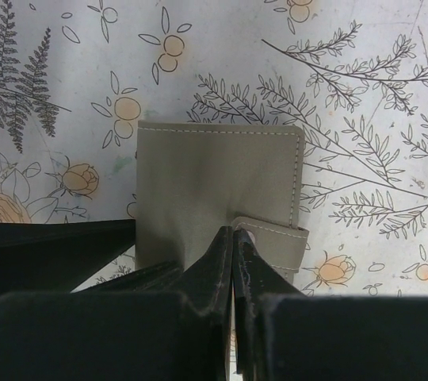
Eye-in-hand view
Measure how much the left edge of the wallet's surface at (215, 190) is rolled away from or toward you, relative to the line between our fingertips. 4° away
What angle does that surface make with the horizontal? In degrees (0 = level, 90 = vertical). 2°
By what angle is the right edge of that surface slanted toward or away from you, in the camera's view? 8° toward
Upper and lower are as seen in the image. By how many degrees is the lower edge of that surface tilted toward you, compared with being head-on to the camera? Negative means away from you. -13
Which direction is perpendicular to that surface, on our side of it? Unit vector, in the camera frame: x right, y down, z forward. (-0.14, 0.23, -0.96)
